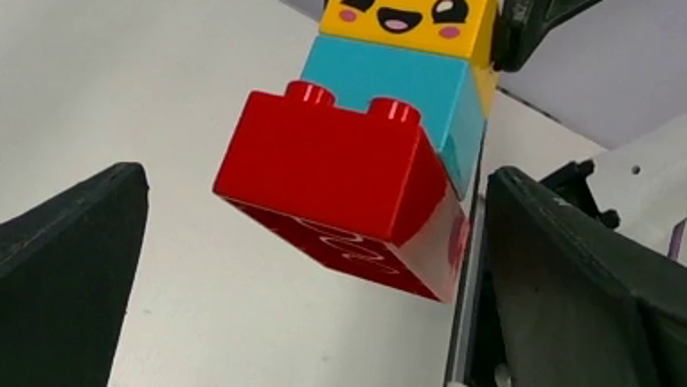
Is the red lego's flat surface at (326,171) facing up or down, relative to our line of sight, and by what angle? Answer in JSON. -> {"direction": "up", "degrees": 16}
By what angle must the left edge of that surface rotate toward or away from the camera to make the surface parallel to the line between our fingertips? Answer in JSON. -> {"turn": "toward", "degrees": 16}
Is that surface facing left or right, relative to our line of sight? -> Left.
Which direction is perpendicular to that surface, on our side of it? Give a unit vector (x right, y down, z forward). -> x=-0.26, y=-0.24, z=-0.93
